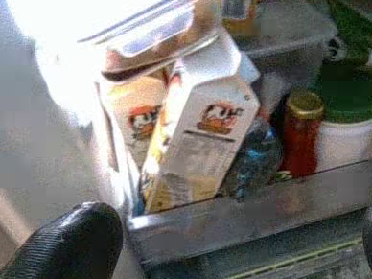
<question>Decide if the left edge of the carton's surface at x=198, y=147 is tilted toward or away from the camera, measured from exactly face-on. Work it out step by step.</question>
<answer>Normal (right, down, forward): x=0.11, y=0.60, z=-0.79
Result: toward</answer>
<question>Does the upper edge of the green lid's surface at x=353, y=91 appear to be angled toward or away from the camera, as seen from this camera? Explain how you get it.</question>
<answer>Normal (right, down, forward): x=0.00, y=-0.43, z=-0.90
Result: away</answer>
